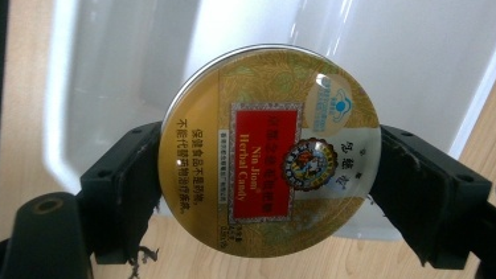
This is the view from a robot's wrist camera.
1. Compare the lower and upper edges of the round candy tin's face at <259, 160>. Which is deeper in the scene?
Lower
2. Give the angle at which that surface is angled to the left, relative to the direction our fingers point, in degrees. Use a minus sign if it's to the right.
-4
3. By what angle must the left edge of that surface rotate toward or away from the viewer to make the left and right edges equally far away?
Turn it away from the viewer by 9°
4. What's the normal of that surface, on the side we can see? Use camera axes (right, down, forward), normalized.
x=0.10, y=0.34, z=-0.94
